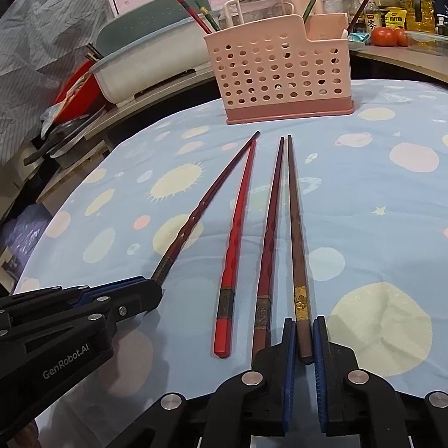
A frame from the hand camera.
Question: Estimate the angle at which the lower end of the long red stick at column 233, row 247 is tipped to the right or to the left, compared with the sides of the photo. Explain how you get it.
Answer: Ends: lower column 221, row 357; upper column 254, row 139
Result: 9° left

